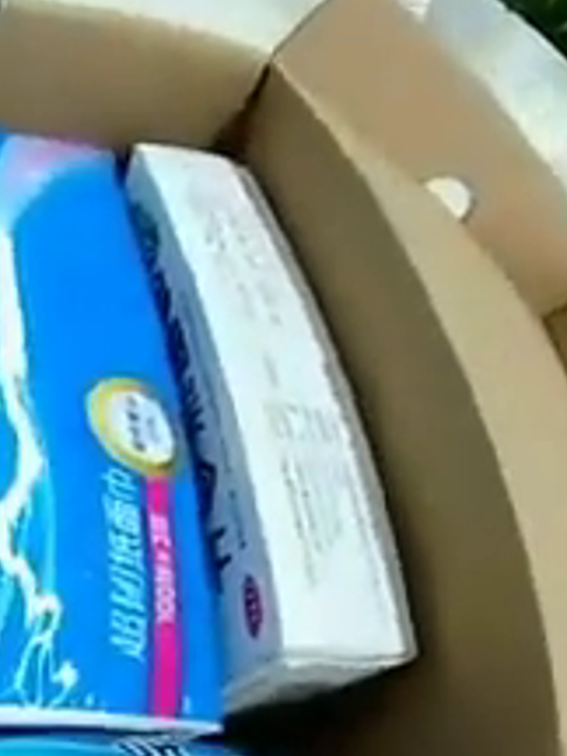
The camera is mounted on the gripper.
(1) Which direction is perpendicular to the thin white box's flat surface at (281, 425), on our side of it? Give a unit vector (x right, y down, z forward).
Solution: [0.45, -0.59, -0.67]
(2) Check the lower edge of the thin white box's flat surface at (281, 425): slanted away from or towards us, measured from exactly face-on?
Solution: Towards us.
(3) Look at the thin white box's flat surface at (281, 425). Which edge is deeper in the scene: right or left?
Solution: The right edge.
